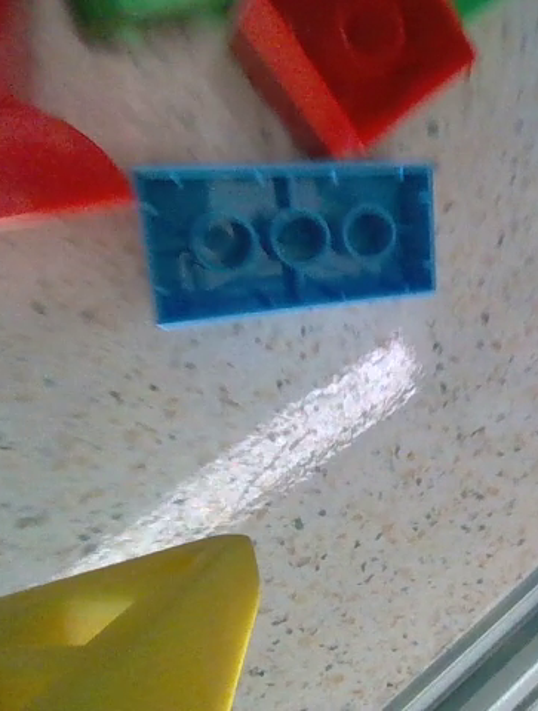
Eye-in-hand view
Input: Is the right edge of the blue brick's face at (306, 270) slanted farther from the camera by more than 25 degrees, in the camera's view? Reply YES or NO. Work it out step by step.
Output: Normal (right, down, forward): x=0.17, y=0.21, z=-0.96
Result: NO
